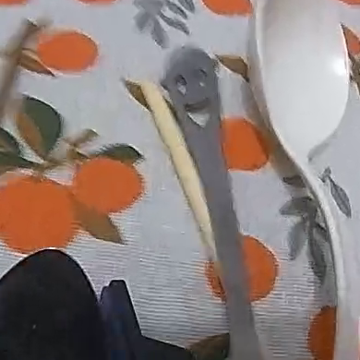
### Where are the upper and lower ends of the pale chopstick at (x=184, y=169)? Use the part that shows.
(x=147, y=78) and (x=218, y=261)

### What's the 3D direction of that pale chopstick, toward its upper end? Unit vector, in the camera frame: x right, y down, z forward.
x=-0.31, y=-0.82, z=0.49

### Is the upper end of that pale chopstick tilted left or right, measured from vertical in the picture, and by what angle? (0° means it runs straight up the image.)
21° left

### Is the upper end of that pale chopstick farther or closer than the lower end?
Farther

